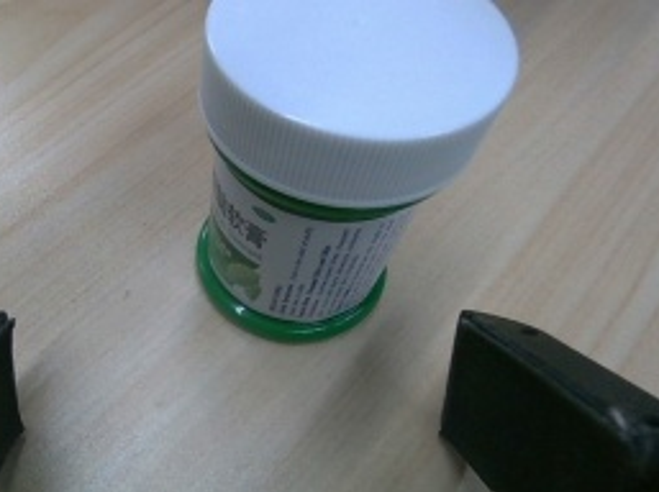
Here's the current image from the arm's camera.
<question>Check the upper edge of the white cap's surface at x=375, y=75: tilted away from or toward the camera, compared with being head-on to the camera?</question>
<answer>Away from the camera</answer>
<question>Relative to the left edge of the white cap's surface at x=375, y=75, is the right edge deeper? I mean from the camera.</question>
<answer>Yes</answer>
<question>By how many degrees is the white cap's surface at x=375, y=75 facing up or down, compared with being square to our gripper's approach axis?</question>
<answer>44 degrees up</answer>
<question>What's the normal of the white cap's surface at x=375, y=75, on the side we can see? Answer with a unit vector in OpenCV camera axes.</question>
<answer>[0.23, -0.53, -0.81]</answer>
